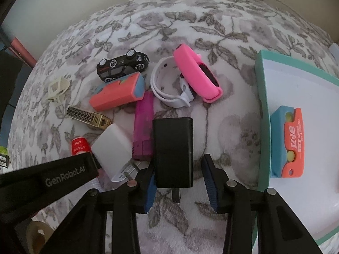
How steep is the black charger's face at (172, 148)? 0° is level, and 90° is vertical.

14 degrees.

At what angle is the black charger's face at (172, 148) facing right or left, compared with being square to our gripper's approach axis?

1 degree left.

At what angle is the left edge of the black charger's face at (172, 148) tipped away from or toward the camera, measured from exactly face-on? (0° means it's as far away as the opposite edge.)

4 degrees away.

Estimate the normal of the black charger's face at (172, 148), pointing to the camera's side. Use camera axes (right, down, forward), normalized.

(-0.09, -0.07, -0.99)

